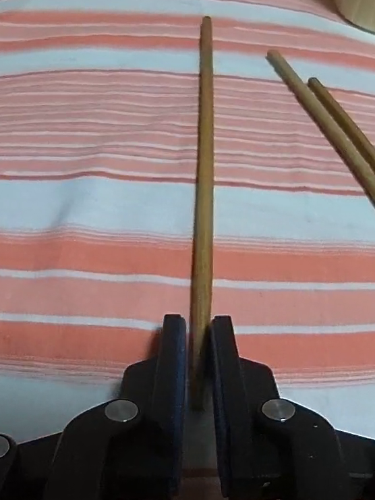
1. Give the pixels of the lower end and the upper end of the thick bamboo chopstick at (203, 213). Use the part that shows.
(197, 409) and (207, 17)
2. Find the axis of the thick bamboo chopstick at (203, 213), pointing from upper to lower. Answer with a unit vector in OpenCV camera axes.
[-0.04, 0.83, -0.56]
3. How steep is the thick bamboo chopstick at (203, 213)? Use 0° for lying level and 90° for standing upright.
0 deg
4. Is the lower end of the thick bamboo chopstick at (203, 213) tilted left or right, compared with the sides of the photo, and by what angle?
Left by 1 deg
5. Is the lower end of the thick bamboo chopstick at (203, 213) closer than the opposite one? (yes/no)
Yes
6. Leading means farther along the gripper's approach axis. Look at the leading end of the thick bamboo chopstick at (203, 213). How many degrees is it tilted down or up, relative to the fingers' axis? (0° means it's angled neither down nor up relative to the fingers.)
Up by 37 deg
